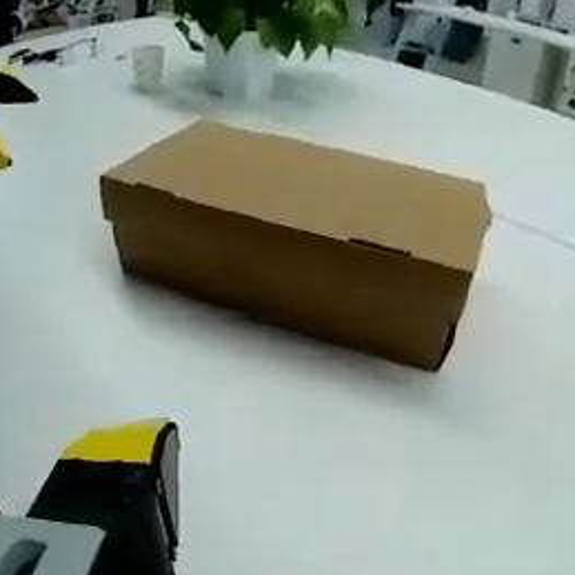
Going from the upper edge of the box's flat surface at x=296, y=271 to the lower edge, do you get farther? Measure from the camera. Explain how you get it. Normal (right, down, forward): [-0.41, 0.60, -0.69]
Result: yes
